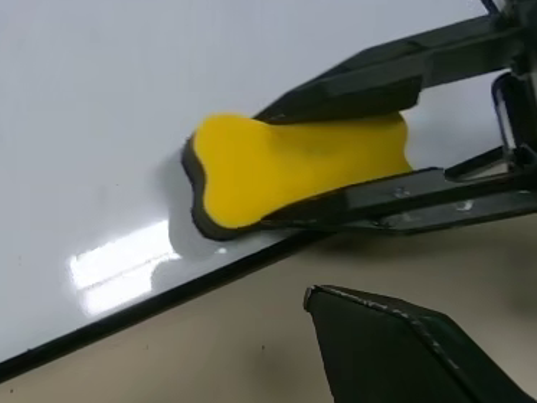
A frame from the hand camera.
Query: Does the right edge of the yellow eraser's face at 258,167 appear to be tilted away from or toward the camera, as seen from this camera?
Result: away from the camera
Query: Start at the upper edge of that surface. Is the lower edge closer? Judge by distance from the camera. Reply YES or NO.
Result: YES
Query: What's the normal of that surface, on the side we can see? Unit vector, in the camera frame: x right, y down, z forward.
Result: [0.33, -0.29, -0.90]
